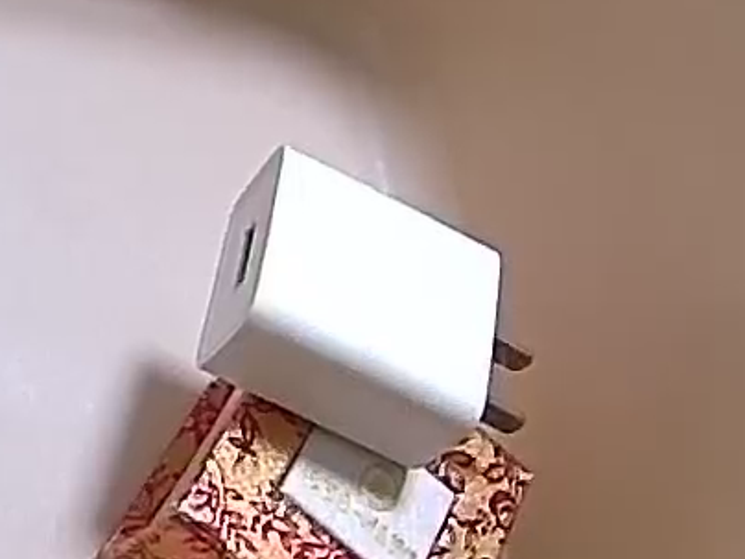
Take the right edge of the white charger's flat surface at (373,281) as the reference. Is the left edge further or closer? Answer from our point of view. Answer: closer
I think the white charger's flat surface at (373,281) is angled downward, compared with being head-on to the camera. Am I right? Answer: nope
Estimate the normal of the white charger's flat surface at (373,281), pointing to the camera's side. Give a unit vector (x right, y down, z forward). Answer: (0.40, -0.49, -0.77)
